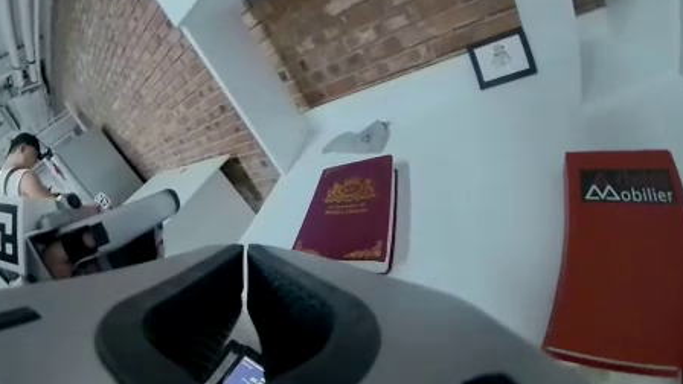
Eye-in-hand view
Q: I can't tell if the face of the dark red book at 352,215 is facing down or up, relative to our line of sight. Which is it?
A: up
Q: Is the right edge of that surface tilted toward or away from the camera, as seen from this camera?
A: toward the camera
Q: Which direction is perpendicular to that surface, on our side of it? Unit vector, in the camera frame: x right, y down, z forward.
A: x=-0.39, y=-0.67, z=-0.63
